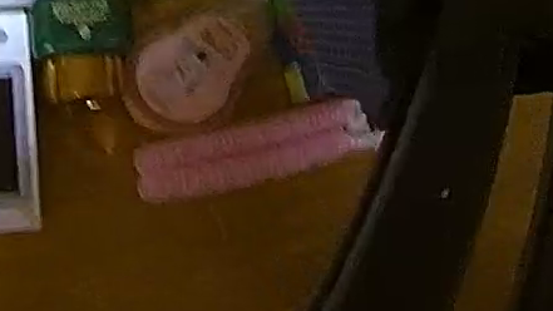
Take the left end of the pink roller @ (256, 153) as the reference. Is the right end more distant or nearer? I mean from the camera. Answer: more distant
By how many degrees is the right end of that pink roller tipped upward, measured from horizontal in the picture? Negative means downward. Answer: 15
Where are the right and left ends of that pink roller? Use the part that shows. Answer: (374, 117) and (135, 180)
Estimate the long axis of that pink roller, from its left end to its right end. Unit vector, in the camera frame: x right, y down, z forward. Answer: x=0.92, y=-0.23, z=0.32
